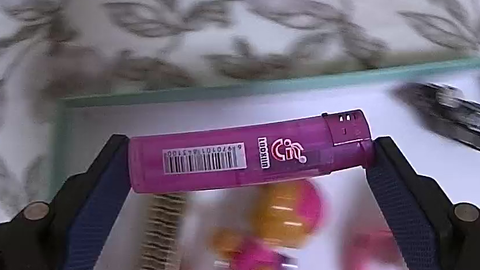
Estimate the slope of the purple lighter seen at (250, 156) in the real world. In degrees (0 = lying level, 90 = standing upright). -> 2 degrees
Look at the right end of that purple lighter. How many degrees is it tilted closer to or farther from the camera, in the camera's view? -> closer by 3 degrees
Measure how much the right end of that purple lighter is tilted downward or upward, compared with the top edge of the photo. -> up by 8 degrees
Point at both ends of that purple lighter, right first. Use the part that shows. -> (370, 134) and (129, 168)
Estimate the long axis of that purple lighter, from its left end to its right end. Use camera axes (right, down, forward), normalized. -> (0.99, -0.14, -0.06)
